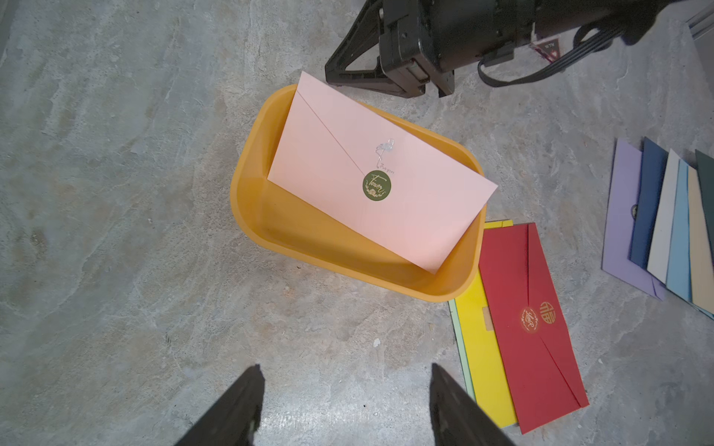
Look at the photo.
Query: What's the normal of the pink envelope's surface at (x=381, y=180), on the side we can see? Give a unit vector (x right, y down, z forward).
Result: x=-0.12, y=0.35, z=-0.93
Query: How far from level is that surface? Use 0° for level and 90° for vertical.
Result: 39°
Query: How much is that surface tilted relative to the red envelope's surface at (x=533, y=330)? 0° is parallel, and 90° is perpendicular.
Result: 40°
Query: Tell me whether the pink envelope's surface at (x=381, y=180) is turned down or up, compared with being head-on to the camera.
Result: down
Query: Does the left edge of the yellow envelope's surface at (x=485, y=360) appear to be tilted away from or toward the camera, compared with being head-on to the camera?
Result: toward
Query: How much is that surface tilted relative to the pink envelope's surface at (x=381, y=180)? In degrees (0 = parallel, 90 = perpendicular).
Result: 40°
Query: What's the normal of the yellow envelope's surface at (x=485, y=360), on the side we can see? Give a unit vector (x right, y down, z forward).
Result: x=0.24, y=-0.23, z=-0.94
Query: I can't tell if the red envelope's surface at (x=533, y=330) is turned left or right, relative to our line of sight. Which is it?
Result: right
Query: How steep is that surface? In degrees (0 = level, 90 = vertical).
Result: 1°
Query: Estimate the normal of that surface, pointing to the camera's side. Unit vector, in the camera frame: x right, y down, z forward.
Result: x=0.24, y=-0.23, z=-0.94
